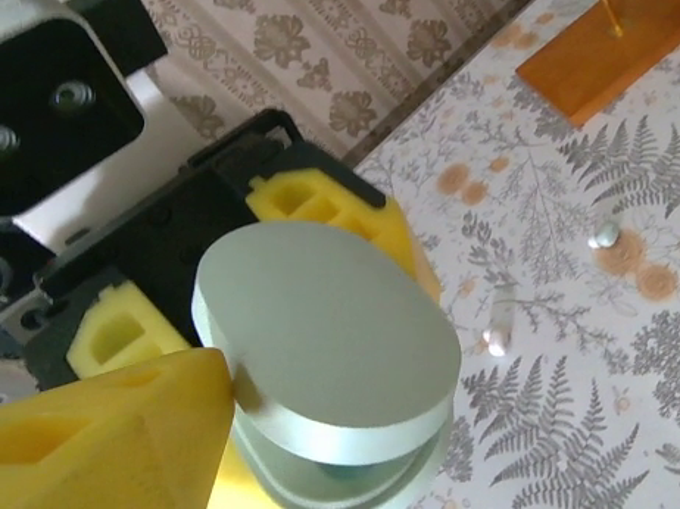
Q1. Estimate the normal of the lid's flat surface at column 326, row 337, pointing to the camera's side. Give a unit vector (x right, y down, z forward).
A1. [0.17, -0.71, -0.68]

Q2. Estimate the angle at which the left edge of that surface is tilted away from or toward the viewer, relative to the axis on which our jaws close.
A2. 18° toward

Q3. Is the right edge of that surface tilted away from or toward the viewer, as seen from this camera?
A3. Away

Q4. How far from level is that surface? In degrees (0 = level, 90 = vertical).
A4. 50°

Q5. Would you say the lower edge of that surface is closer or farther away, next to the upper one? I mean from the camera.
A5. Closer

